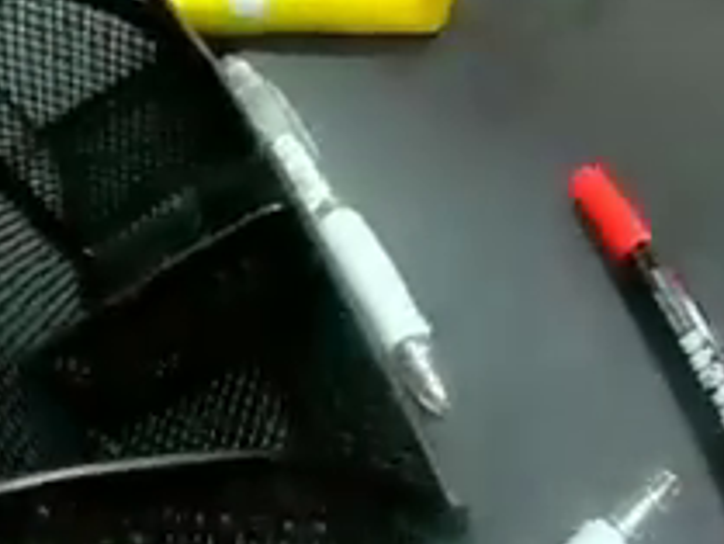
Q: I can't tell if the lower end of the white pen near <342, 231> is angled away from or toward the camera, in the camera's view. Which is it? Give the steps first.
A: Ends: lower <445, 412>; upper <231, 57>
Axis, upper to lower (right, down, forward): (0.39, 0.68, -0.62)
Result: toward
